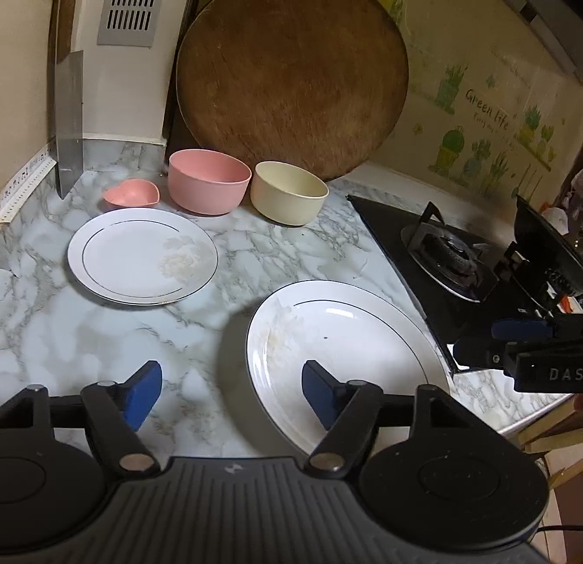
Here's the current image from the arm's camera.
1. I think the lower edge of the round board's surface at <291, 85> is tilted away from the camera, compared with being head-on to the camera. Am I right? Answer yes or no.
Yes.
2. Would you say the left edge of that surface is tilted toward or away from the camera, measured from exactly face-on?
Toward.
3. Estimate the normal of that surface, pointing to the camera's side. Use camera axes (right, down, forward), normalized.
x=0.30, y=0.73, z=-0.61
